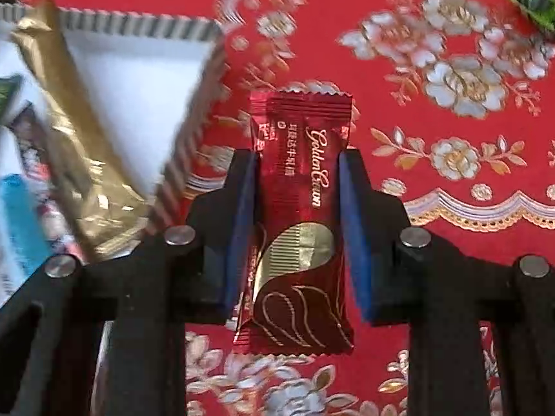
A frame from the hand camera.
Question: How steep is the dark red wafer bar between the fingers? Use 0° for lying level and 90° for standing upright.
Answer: 10 degrees.

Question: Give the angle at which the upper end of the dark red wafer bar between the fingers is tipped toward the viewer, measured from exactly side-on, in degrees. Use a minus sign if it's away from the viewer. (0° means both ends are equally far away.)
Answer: -11

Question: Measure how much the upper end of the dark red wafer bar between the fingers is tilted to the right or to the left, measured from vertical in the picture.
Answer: Right by 3 degrees.

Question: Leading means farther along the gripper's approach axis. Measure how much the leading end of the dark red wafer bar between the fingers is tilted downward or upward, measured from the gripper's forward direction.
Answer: Up by 42 degrees.

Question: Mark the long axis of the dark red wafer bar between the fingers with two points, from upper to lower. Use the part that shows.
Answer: (304, 92) and (290, 356)

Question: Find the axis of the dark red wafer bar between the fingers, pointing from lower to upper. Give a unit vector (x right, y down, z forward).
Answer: (0.07, -0.98, 0.21)

